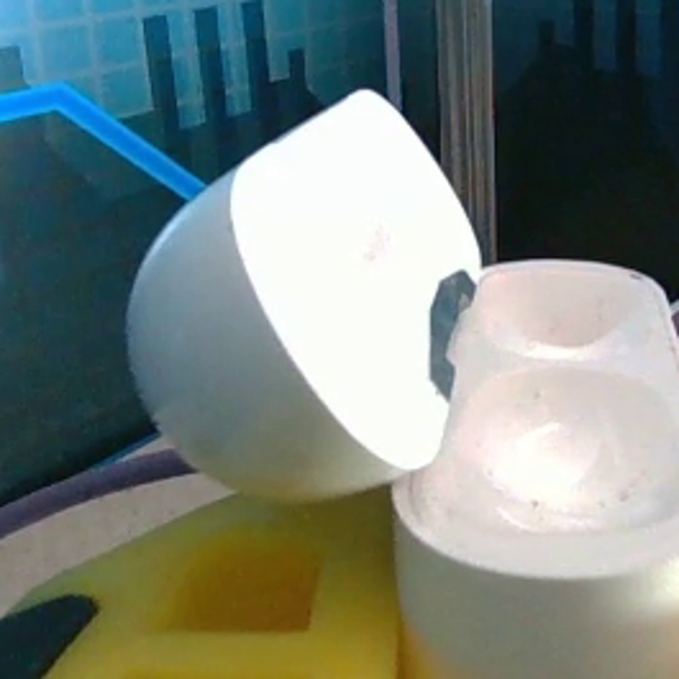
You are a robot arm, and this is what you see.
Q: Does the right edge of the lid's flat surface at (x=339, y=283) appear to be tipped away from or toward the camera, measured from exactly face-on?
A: Away
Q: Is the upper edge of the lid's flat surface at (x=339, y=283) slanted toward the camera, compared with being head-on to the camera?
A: No
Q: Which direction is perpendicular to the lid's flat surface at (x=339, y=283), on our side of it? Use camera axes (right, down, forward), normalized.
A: [0.74, -0.48, -0.48]
